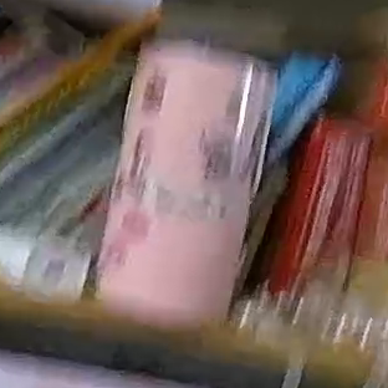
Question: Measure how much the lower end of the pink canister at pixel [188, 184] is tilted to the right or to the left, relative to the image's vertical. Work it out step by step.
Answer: Ends: lower [162, 323]; upper [210, 46]
Result: To the left by 10°

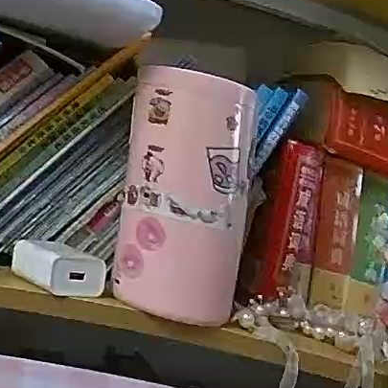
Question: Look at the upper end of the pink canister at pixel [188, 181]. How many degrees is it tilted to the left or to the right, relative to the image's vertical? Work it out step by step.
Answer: Ends: upper [193, 42]; lower [173, 322]
Result: To the right by 4°

